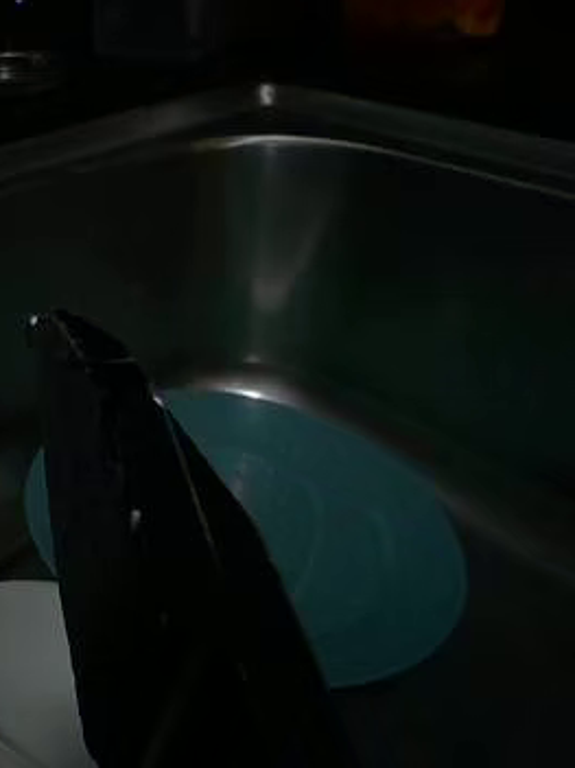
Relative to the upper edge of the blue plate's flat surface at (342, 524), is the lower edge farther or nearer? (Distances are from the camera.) nearer
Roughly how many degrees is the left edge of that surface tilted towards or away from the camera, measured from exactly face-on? 0 degrees
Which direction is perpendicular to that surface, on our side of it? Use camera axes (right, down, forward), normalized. x=-0.05, y=-0.75, z=-0.66
